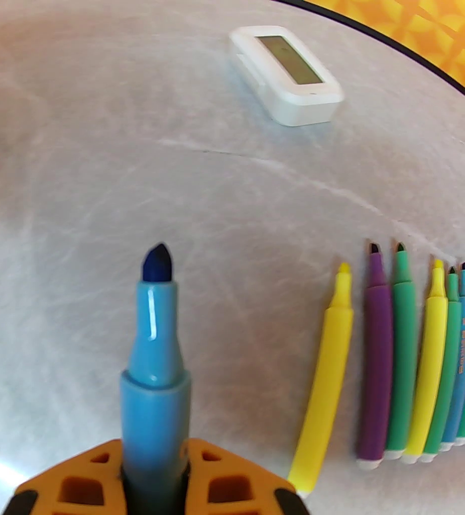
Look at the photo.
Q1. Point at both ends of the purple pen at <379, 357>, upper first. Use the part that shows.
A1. <372, 243> and <367, 469>

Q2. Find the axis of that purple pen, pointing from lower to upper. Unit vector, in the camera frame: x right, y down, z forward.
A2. (0.01, -0.94, 0.34)

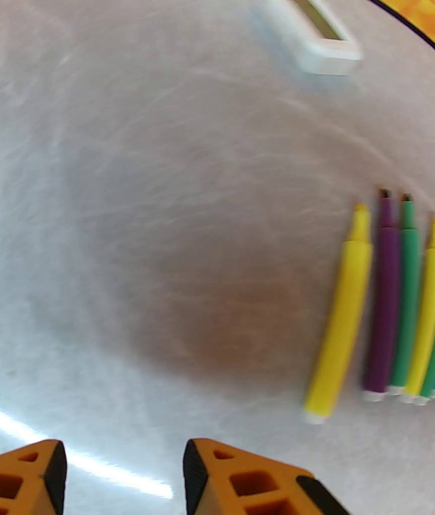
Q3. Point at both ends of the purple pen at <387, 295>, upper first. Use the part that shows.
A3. <385, 189> and <371, 400>

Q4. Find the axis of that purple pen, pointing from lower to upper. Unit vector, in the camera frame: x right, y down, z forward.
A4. (0.11, -0.98, 0.17)

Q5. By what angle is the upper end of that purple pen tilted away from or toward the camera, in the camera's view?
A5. Away by 7 deg.

